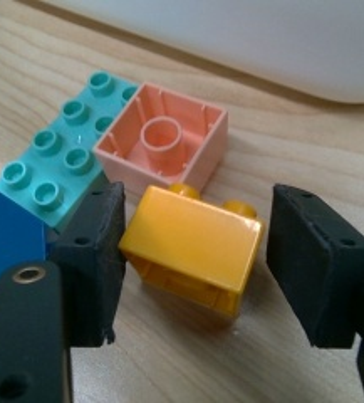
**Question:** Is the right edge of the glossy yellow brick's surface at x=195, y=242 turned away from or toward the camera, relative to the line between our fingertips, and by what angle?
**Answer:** 6 deg toward.

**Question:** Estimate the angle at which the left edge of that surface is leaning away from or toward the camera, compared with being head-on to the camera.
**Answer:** 2 deg away.

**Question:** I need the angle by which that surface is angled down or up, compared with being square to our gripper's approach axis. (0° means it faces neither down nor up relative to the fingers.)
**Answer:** 45 deg up.

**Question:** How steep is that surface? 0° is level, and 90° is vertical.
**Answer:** 2 deg.

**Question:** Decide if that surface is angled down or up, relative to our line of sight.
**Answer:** Up.

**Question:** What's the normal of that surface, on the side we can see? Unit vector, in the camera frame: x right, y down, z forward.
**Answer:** x=-0.07, y=-0.45, z=-0.89

